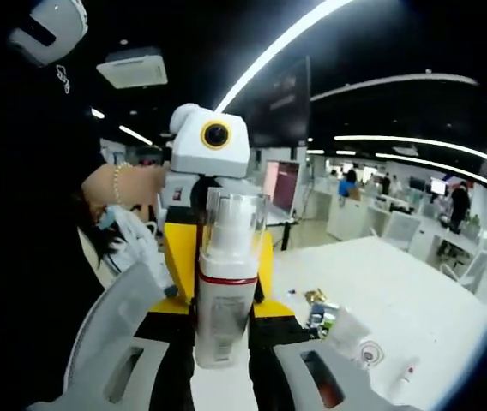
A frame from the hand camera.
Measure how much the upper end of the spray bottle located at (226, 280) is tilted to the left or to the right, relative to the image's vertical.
to the right by 5 degrees

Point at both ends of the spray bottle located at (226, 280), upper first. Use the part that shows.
(234, 189) and (217, 369)

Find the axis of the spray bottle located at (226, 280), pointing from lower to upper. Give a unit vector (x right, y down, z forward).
[0.08, -1.00, -0.02]

